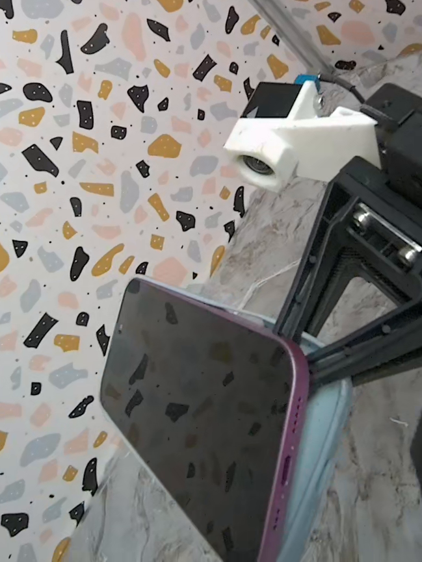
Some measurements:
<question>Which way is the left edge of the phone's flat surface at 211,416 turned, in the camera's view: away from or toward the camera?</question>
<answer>away from the camera</answer>
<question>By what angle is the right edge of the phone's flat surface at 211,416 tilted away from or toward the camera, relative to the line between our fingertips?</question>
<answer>toward the camera by 45 degrees</answer>
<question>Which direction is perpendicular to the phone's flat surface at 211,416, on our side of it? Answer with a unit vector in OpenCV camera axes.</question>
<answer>(-0.68, -0.21, -0.70)</answer>
